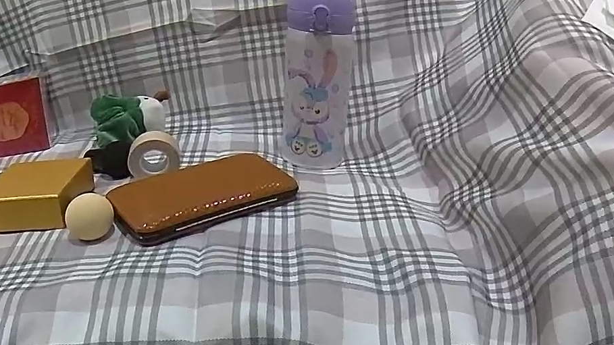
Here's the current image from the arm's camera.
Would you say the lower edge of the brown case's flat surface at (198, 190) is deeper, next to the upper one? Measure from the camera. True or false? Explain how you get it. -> Normal (right, down, forward): [0.13, -0.87, -0.47]
Result: False.
